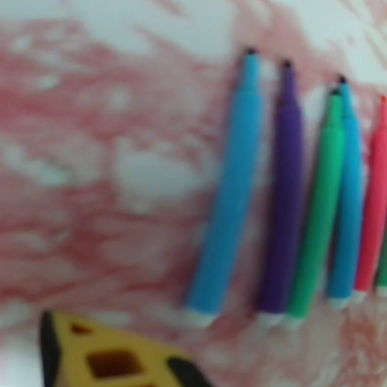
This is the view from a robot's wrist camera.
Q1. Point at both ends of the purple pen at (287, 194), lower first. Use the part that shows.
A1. (266, 325) and (284, 62)

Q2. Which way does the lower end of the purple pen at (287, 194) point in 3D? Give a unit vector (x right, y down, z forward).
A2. [-0.09, 0.99, -0.11]

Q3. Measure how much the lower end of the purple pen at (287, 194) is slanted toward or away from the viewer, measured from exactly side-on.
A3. toward by 7 deg

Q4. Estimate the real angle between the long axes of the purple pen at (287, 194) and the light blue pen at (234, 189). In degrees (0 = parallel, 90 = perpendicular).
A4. 8 deg

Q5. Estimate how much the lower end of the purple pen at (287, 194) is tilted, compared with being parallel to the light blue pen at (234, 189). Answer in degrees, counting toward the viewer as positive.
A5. -5

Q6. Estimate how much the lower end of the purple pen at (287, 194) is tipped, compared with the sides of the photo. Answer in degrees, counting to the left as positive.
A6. 4

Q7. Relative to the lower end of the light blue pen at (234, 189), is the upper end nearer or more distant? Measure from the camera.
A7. more distant

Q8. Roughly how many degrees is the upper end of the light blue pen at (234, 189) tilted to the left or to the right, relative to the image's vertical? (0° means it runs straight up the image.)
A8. right by 11 deg

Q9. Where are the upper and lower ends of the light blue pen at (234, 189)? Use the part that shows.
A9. (251, 49) and (195, 325)

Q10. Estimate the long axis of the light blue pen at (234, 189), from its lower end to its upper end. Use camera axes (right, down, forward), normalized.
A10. [0.22, -0.96, 0.16]

